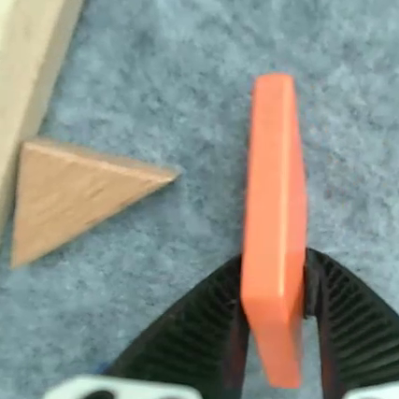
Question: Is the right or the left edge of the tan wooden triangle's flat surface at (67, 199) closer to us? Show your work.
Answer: Normal (right, down, forward): x=-0.22, y=0.32, z=-0.92
Result: The right edge

